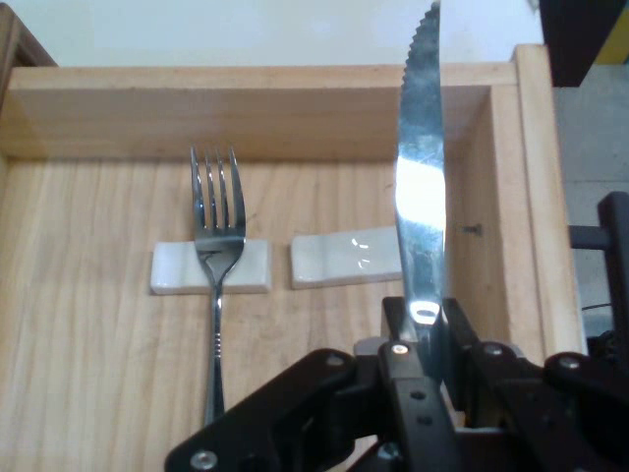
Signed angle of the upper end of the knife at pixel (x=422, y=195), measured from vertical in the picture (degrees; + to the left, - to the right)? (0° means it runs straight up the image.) 0
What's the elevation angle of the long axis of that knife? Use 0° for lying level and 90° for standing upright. 10°
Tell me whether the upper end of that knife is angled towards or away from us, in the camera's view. Away
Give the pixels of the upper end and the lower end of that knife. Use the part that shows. (x=421, y=3) and (x=423, y=377)
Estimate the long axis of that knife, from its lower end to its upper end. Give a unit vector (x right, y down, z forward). x=0.03, y=-0.98, z=0.18
